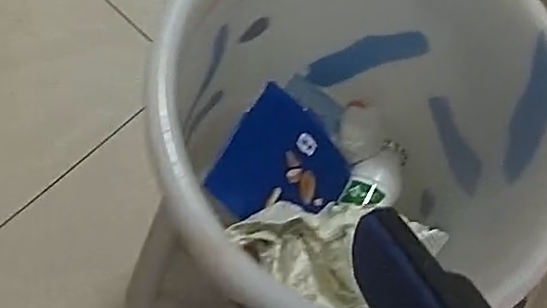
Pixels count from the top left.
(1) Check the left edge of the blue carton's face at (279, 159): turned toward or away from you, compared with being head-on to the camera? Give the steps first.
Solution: Normal (right, down, forward): [0.66, 0.12, -0.74]
Result: Toward.
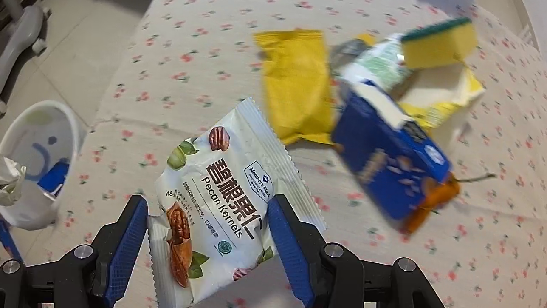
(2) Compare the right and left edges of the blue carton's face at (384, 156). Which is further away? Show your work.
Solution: Normal (right, down, forward): [-0.79, 0.41, -0.46]
Result: Left.
